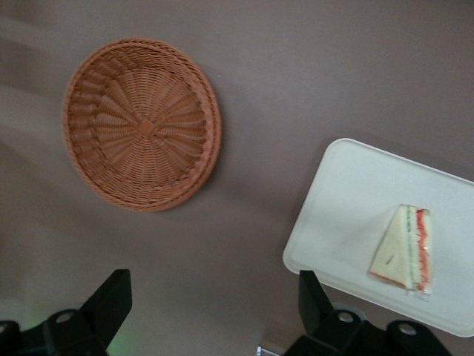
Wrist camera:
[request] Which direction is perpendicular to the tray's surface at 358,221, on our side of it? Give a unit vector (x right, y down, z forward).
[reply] (-0.15, 0.16, -0.97)
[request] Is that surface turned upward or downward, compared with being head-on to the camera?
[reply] down
